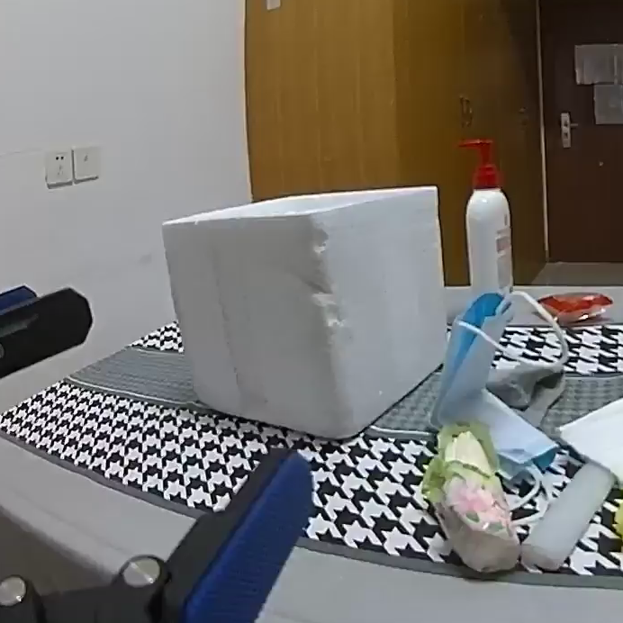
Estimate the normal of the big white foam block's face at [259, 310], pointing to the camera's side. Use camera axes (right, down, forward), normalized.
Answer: (-0.62, 0.29, -0.73)
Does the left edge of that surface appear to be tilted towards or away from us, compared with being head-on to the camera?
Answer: away from us
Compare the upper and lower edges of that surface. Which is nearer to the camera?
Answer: the upper edge
